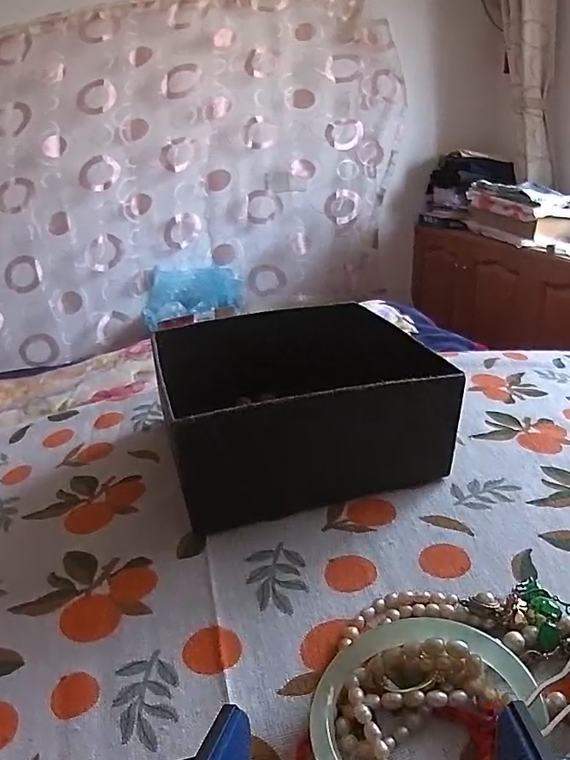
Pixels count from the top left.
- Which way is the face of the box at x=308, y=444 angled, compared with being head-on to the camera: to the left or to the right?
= to the right
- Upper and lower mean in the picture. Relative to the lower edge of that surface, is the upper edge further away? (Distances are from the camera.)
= no
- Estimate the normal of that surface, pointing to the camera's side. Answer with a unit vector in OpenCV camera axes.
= [0.29, 0.37, -0.88]
